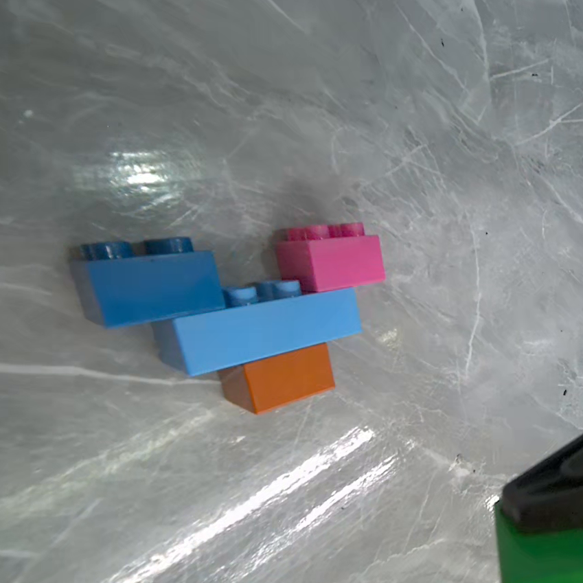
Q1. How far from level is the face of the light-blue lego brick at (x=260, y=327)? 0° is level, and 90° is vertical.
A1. 0 degrees

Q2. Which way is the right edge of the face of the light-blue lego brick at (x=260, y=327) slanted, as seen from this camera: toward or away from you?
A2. away

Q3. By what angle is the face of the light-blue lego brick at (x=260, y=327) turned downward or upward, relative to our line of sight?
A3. down by 4 degrees

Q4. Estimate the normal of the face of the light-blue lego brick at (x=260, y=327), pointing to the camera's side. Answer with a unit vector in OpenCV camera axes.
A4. (0.39, 0.02, -0.92)

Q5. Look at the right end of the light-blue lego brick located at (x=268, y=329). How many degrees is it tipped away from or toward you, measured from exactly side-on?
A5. away by 19 degrees

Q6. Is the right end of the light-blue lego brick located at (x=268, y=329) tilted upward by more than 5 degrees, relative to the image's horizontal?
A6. yes

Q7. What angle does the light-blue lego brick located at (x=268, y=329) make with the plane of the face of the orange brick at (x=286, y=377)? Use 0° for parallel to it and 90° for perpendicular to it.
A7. 0 degrees

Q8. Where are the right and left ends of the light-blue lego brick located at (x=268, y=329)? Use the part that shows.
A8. (x=359, y=307) and (x=159, y=356)

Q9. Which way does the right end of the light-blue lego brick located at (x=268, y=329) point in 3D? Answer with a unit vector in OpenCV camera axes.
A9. (0.90, -0.22, 0.37)

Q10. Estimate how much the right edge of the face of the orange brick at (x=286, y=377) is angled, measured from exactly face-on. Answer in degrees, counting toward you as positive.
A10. -22

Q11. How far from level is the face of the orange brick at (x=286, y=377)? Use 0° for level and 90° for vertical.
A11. 0 degrees

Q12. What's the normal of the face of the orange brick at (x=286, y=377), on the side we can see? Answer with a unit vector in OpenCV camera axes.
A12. (0.38, 0.02, -0.92)

